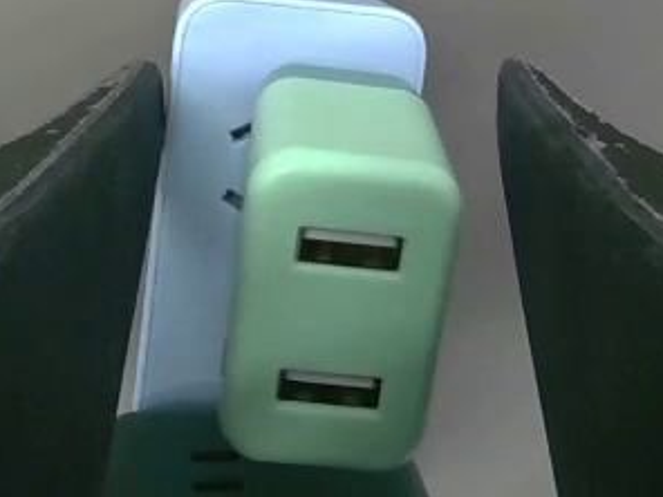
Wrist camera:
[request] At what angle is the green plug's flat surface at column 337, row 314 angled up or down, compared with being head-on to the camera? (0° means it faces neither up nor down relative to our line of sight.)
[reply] 31° down
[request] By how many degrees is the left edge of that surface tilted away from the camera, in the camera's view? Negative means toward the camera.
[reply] -4
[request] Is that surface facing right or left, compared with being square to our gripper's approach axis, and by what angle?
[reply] 5° right
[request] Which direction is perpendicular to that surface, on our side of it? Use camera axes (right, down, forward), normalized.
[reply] [0.05, 0.45, -0.89]
